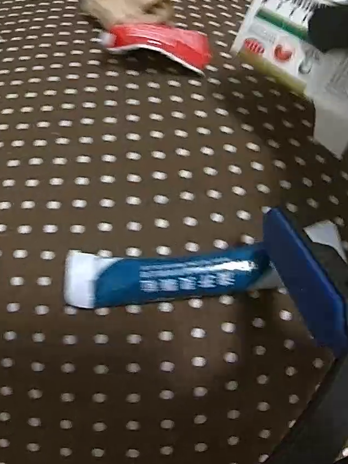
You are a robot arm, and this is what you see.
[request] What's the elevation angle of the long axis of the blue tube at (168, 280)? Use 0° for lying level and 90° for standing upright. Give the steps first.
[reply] Ends: left (63, 284); right (272, 265)
Axis, right to left (right, down, forward): x=-1.00, y=0.09, z=-0.01
Up: x=0.07, y=-0.37, z=-0.93
Result: 5°
